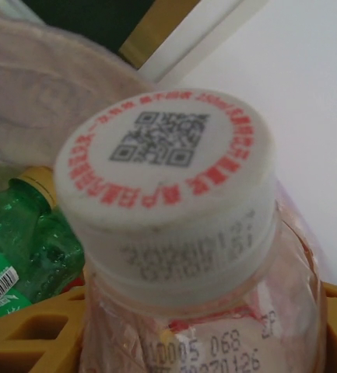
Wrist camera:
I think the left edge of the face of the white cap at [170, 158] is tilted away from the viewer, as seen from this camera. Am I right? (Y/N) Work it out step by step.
Normal (right, down, forward): (-0.14, -0.72, -0.68)
Result: Y
